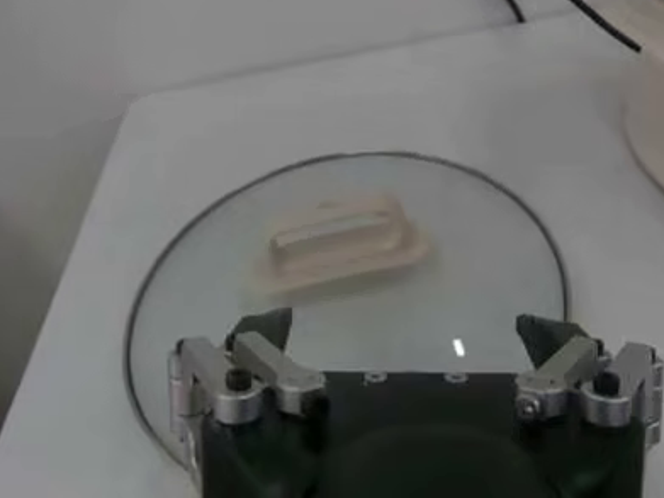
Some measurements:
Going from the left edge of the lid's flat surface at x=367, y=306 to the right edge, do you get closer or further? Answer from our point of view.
Closer
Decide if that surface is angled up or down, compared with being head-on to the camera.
Up
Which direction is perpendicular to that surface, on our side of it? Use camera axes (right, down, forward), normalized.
(-0.17, -0.69, -0.70)
